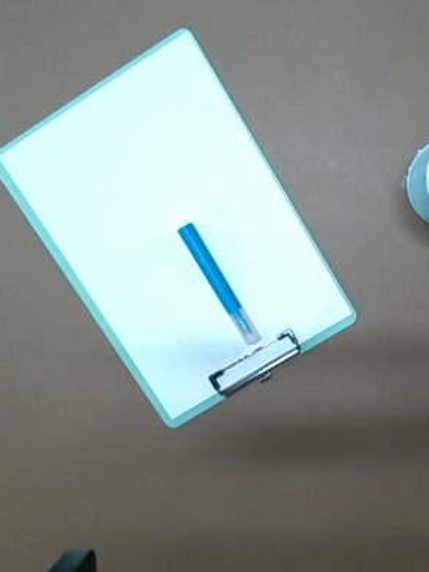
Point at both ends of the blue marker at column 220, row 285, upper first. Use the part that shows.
column 183, row 225 and column 255, row 343
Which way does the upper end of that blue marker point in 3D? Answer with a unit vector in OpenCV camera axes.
(-0.52, -0.85, -0.09)
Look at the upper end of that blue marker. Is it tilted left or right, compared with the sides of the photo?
Left
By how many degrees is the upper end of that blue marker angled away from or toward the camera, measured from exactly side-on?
Toward the camera by 5 degrees
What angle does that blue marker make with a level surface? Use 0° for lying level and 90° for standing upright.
6 degrees
